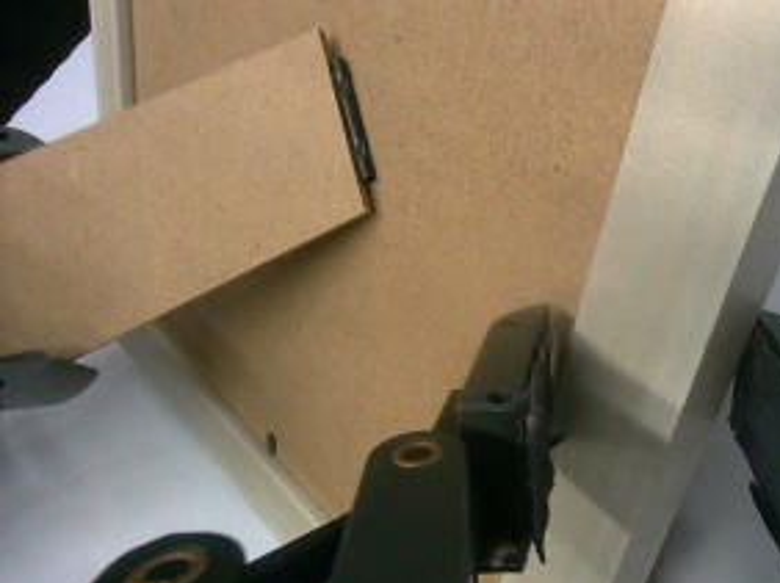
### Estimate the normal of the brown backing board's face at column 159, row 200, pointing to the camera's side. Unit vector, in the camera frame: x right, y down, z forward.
(-0.33, 0.05, -0.94)

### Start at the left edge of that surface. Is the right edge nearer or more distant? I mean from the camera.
Nearer.

